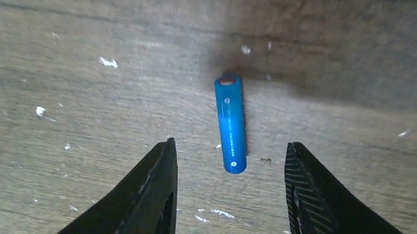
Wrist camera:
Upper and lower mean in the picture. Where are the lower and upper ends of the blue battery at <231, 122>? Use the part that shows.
<235, 173> and <227, 74>
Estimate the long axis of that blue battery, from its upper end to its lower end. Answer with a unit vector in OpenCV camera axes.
x=0.10, y=0.81, z=0.57
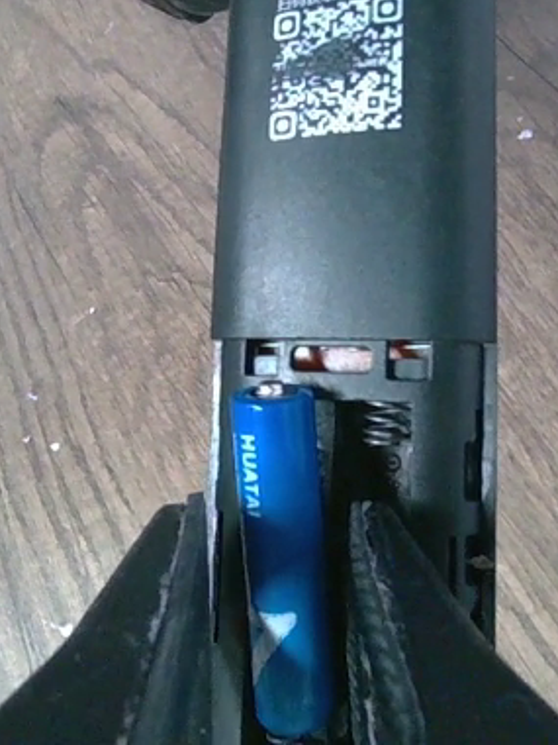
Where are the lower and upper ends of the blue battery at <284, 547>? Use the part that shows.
<301, 736> and <269, 382>
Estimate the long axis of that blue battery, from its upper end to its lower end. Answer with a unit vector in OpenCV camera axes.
x=0.09, y=0.98, z=0.15
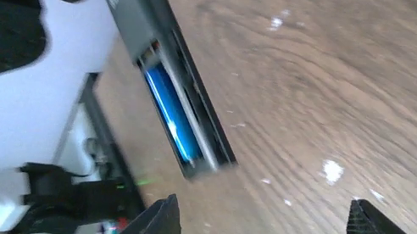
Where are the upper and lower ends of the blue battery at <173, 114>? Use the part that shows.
<153, 66> and <193, 161>
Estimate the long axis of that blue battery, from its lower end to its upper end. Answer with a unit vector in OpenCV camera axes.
x=-0.40, y=-0.90, z=0.19
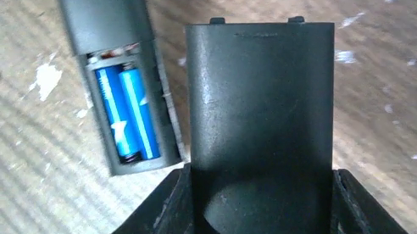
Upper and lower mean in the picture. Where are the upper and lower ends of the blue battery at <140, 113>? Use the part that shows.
<129, 69> and <152, 158>
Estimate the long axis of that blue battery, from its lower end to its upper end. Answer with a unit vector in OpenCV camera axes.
x=-0.25, y=-0.95, z=-0.18
